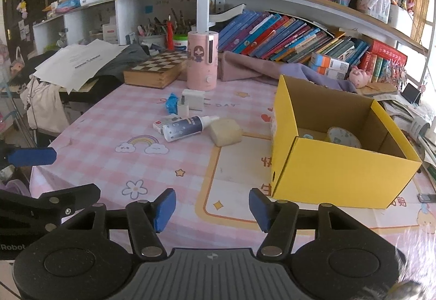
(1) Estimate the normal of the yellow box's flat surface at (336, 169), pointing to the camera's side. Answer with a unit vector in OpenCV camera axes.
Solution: [-0.18, 0.65, -0.74]
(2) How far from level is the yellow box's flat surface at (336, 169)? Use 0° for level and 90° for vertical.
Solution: 90°.
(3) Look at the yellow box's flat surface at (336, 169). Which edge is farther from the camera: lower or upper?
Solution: The lower edge.
